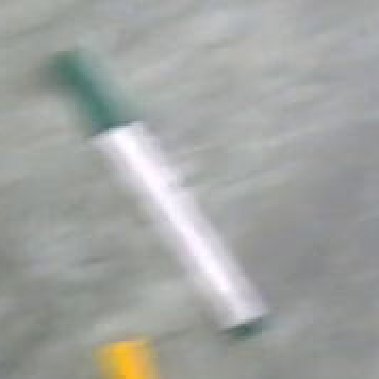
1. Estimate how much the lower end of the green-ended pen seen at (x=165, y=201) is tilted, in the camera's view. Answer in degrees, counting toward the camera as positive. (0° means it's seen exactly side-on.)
3
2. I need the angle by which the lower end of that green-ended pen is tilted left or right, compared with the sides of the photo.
34 degrees right
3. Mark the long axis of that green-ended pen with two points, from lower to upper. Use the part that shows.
(x=254, y=332) and (x=65, y=53)
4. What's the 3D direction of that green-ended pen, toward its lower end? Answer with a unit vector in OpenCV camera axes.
(0.52, 0.86, -0.05)
